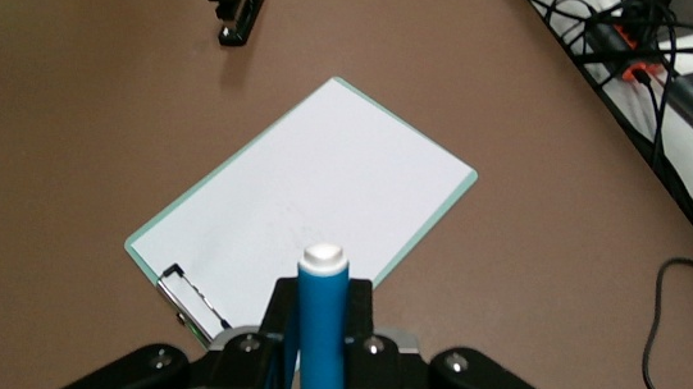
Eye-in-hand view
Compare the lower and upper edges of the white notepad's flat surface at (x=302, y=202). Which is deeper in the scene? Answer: the upper edge
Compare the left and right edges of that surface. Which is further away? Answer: the left edge
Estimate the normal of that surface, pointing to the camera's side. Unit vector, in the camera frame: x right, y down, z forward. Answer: (-0.09, -0.50, -0.86)
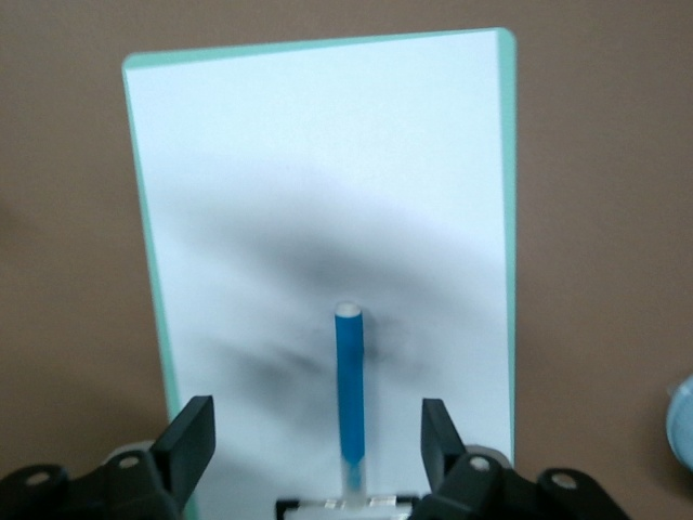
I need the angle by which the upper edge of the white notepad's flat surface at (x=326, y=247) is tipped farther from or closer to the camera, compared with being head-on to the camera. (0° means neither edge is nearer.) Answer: 7° closer to the camera
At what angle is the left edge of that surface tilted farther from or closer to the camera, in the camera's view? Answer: 5° farther from the camera
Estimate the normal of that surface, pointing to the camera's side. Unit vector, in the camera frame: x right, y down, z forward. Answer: (-0.03, 0.15, -0.99)
